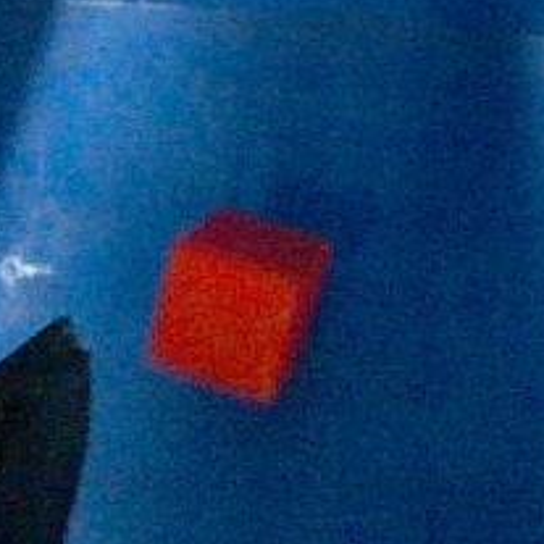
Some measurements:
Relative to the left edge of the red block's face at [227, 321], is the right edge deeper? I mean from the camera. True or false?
false

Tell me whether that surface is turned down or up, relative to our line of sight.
down

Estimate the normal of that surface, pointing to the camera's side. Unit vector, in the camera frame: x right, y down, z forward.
[-0.31, 0.44, -0.84]

